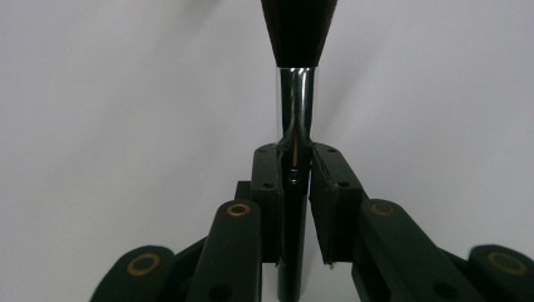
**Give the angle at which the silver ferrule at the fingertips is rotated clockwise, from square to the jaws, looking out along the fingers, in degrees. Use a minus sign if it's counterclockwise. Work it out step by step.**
Ends: lower <296, 180>; upper <294, 68>
Axis, upper to lower (right, down, forward): x=0.07, y=0.87, z=0.49
Fingers: x=0.00, y=-0.30, z=0.95
Result: -4

